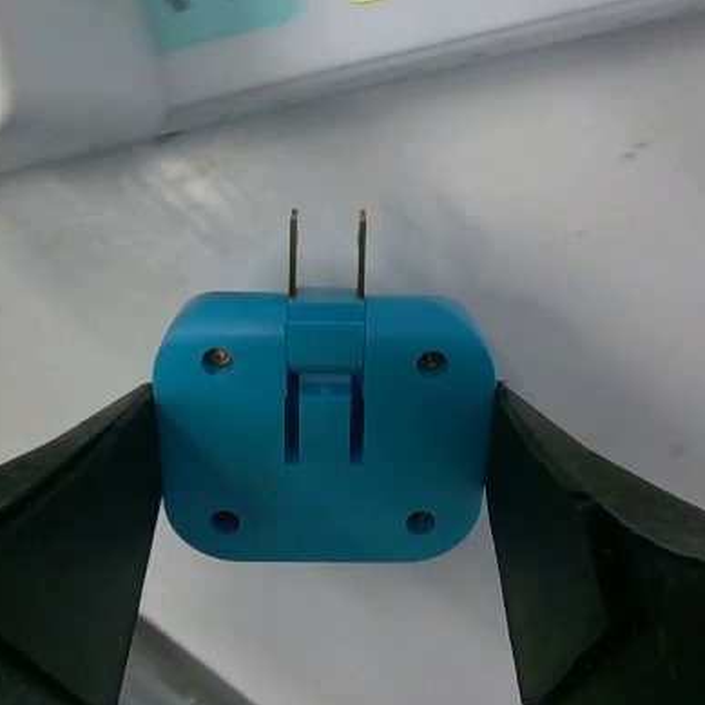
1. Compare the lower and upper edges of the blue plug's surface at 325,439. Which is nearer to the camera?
Upper
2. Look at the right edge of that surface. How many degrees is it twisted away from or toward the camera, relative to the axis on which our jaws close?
1 degree away
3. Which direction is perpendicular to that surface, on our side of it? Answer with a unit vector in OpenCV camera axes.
(0.01, 0.37, -0.93)
